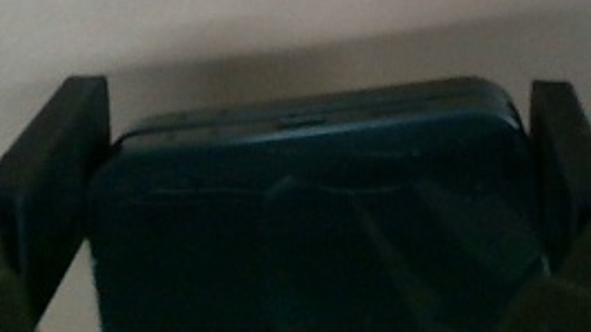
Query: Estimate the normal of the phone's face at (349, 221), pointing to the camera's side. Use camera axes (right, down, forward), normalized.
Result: (-0.03, 0.39, -0.92)
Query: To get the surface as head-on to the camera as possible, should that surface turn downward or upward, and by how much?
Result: Turn it up by 26°.
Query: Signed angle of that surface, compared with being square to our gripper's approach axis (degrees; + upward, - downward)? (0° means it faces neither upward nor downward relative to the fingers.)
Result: 7
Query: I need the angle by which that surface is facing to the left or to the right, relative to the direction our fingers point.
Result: Right by 3°.
